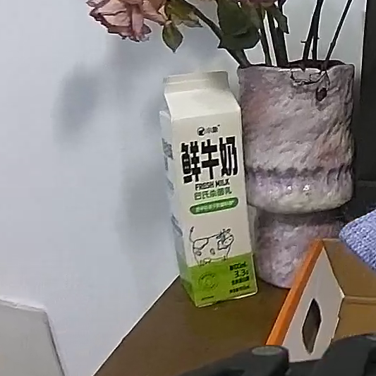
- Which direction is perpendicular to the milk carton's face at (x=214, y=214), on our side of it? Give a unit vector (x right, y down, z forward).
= (0.21, 0.23, -0.95)
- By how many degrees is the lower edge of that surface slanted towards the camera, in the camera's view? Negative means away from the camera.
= -17
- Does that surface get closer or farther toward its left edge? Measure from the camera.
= Closer.
